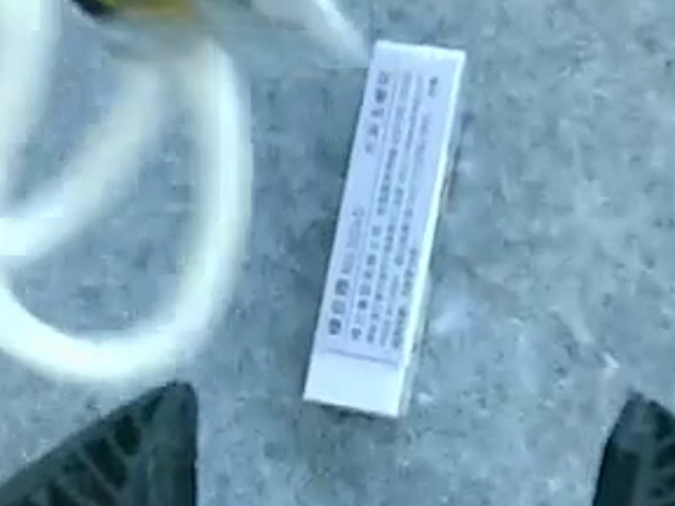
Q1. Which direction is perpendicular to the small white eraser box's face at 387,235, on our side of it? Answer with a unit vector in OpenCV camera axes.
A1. x=-0.14, y=-0.17, z=-0.98

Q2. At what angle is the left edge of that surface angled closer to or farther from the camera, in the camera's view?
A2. farther by 6 degrees

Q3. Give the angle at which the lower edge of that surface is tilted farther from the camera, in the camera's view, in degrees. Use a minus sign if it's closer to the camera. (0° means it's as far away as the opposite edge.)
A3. -11

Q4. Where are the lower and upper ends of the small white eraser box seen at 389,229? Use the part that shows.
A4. 360,413 and 418,44

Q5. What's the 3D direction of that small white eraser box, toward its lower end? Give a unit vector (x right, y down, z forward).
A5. x=-0.16, y=0.98, z=-0.14

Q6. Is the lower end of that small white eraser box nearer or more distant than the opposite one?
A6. nearer

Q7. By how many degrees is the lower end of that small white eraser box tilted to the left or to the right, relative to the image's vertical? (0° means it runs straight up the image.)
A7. left by 9 degrees

